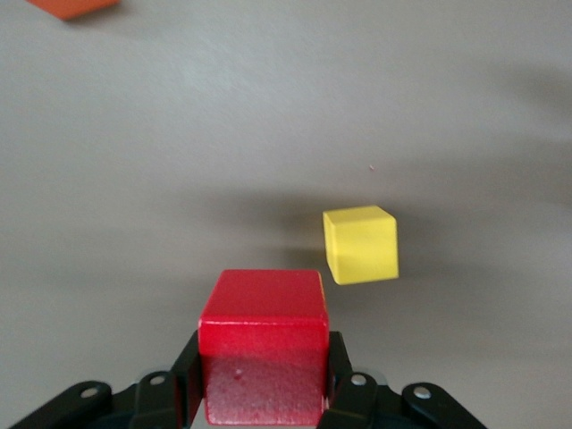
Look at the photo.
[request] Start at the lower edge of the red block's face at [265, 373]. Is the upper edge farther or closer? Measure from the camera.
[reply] Closer.
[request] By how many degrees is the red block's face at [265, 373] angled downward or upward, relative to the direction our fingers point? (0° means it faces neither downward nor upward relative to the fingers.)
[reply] Downward by 5°.
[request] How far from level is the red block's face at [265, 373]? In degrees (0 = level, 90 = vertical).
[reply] 5°.
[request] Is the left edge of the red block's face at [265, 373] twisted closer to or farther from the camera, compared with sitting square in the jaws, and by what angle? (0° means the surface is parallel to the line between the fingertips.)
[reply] Farther from the camera by 1°.
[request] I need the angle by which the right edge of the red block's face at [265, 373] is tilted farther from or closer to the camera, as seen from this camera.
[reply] Closer to the camera by 5°.
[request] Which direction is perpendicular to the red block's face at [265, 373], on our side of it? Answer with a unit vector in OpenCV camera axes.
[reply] x=-0.02, y=0.17, z=-0.99
